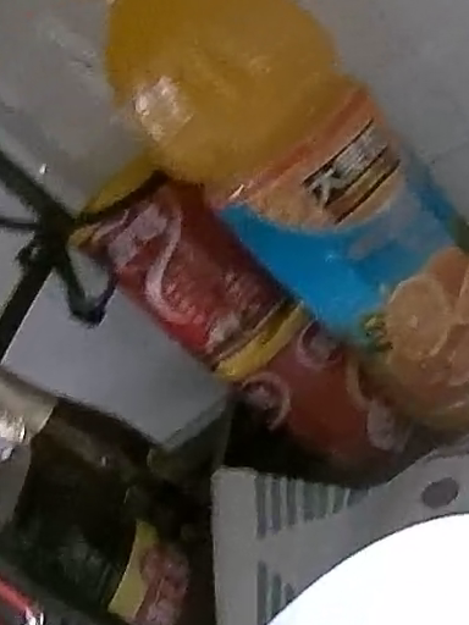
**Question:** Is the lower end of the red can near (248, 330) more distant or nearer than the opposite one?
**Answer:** More distant.

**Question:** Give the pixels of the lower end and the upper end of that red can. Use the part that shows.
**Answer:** (381, 468) and (116, 194)

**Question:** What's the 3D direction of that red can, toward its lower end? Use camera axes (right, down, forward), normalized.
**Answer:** x=0.68, y=0.71, z=0.18

